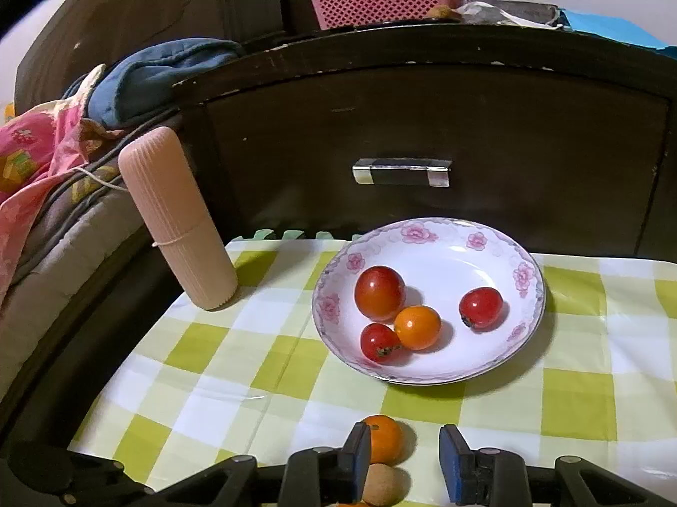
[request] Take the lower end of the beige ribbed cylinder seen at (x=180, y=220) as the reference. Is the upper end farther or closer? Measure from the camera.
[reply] Closer
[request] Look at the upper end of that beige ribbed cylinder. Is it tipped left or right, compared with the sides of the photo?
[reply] Left
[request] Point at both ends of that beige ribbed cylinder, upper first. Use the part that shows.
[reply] (x=144, y=134) and (x=222, y=304)
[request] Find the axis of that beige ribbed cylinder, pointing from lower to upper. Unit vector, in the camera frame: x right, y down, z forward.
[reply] (-0.19, -0.80, -0.56)
